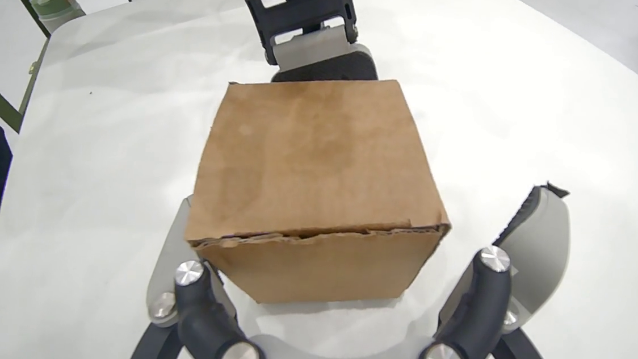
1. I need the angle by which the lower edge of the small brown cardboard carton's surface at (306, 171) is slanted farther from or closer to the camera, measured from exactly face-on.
36 degrees closer
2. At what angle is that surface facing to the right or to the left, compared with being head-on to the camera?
9 degrees left
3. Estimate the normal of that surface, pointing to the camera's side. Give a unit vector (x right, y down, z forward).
[-0.09, -0.56, -0.82]
